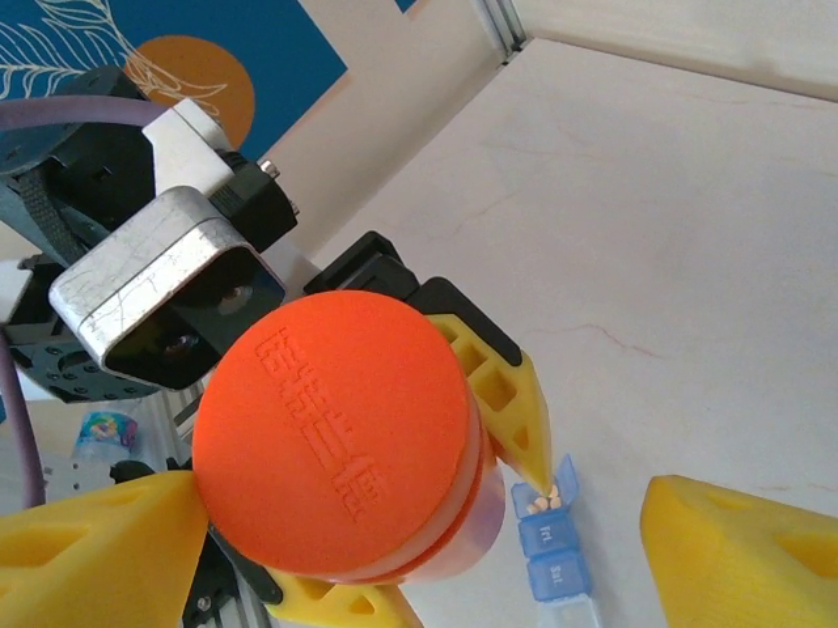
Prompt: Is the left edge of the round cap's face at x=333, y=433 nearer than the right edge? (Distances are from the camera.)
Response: no

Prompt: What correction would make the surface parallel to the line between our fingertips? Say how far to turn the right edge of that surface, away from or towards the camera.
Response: turn it 8° away from the camera

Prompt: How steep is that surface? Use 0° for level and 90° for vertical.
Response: 25°

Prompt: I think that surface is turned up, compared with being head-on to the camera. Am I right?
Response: yes

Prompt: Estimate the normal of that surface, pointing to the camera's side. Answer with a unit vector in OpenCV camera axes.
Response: x=-0.13, y=-0.38, z=-0.91

